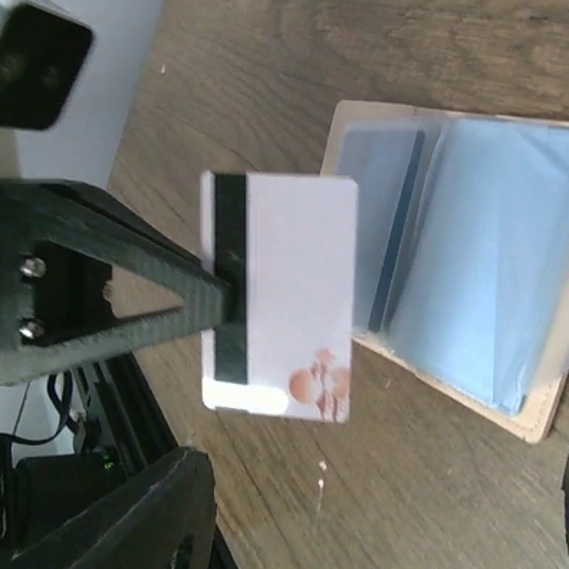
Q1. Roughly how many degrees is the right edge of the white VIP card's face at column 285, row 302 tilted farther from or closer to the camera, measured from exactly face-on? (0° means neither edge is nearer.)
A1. 21° closer to the camera

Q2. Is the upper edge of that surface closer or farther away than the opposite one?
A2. closer

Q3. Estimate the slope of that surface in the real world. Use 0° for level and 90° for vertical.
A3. 38°

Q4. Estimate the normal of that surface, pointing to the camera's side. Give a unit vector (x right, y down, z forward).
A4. (-0.36, 0.15, -0.92)

